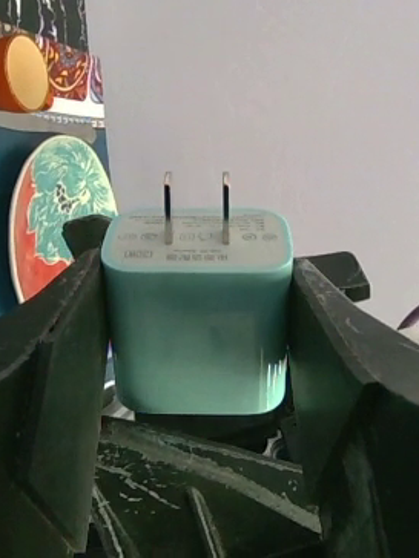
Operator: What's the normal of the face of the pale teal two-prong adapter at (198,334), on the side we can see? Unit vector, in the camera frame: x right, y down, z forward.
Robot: (0.00, 0.58, -0.81)
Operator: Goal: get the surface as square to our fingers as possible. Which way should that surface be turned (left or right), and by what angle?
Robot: 0°
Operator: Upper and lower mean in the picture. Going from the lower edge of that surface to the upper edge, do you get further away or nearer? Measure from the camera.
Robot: Nearer
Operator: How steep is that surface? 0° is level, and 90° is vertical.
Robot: 78°
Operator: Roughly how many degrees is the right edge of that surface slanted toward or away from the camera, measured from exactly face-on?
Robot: 1° toward the camera
